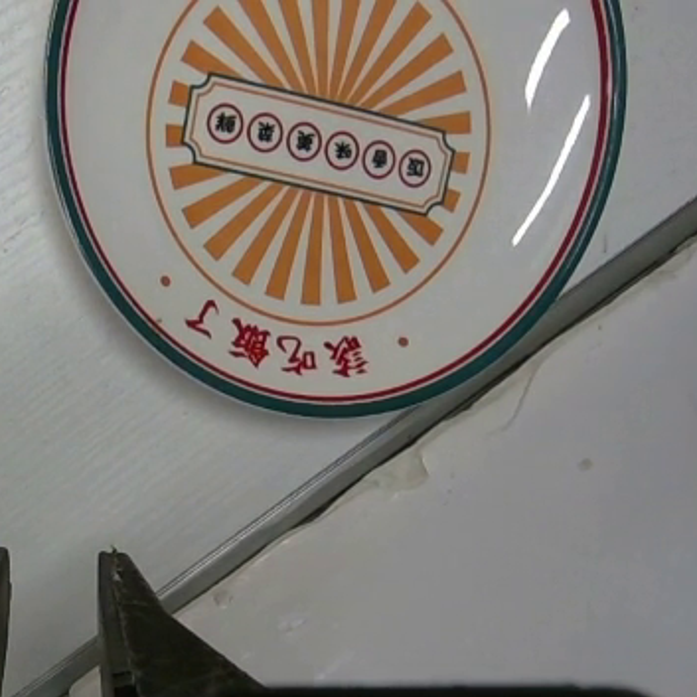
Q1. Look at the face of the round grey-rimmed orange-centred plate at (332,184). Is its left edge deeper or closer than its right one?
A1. closer

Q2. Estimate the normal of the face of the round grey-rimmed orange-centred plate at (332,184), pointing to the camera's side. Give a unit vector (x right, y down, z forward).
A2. x=0.44, y=0.01, z=-0.90

